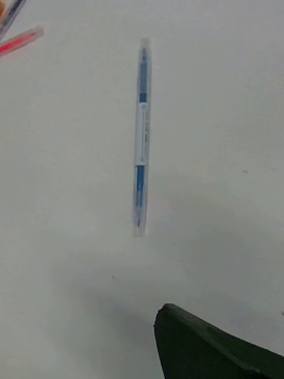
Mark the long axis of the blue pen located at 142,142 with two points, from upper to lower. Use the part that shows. 146,38 and 138,235
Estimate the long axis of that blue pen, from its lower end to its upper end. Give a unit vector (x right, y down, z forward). (0.02, -0.98, 0.20)
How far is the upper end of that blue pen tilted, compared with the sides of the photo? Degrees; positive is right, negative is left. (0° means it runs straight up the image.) 2
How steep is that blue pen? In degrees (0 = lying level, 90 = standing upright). 1 deg
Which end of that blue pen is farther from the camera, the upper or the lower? the upper end
